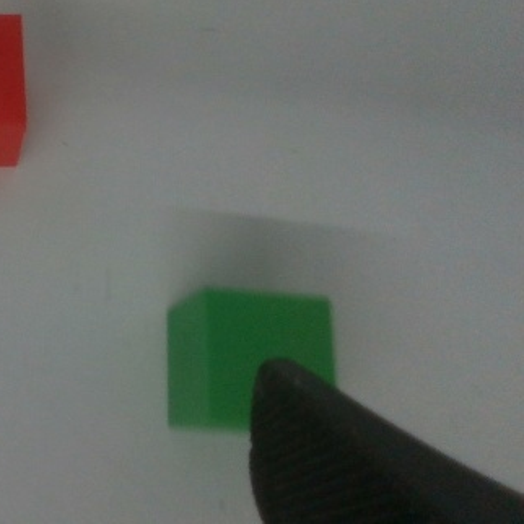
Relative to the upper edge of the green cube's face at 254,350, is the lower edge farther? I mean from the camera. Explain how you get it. Normal (right, down, forward): x=0.36, y=-0.24, z=-0.90
Result: No.
